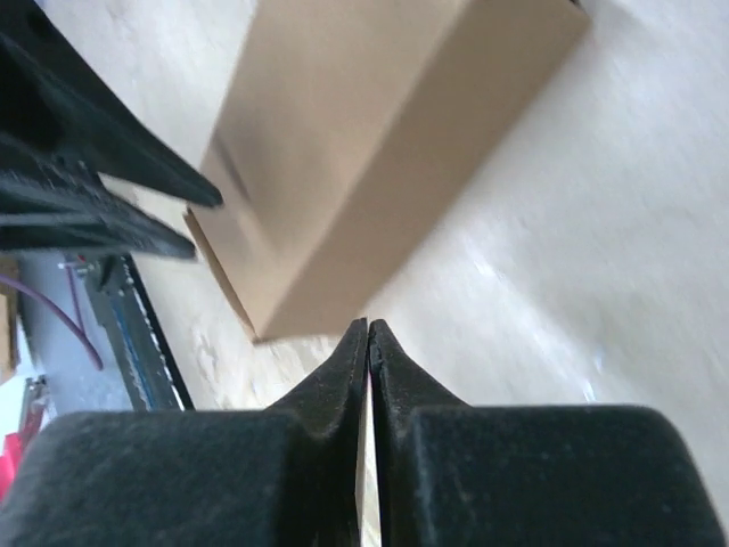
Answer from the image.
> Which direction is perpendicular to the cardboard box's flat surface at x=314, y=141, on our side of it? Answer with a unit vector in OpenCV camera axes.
[-0.69, 0.14, -0.71]
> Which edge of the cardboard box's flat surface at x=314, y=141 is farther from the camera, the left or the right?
left
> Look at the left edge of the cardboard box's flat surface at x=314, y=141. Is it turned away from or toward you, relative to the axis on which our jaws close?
away
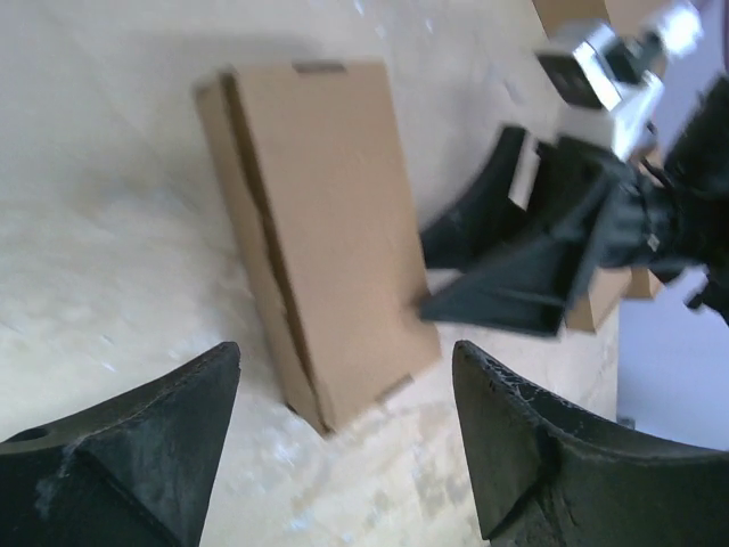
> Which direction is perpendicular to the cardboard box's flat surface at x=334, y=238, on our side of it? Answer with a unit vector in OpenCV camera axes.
[0.65, 0.05, -0.76]
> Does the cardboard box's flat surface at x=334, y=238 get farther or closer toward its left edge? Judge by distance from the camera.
closer
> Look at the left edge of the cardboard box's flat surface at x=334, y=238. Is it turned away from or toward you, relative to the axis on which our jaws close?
toward
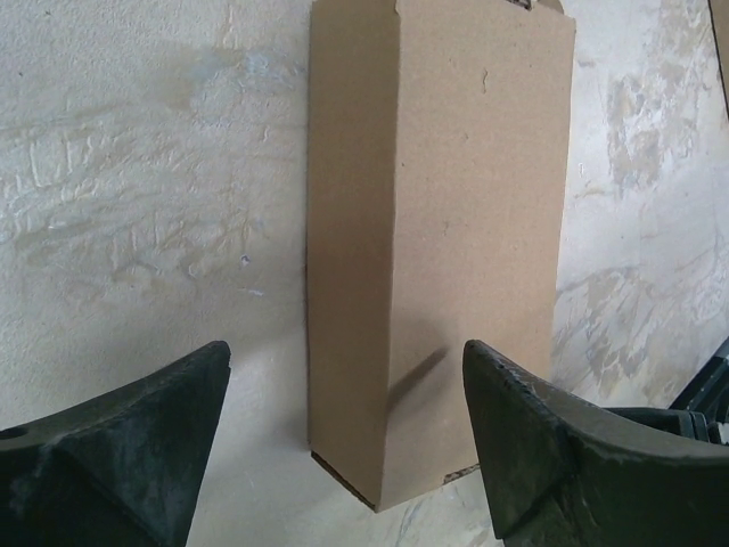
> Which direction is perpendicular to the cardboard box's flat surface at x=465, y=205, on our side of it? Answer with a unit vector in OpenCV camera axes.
[0.55, 0.12, -0.83]
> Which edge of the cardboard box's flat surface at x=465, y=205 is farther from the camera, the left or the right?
right
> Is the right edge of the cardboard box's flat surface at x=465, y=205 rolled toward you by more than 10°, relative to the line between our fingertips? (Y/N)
N
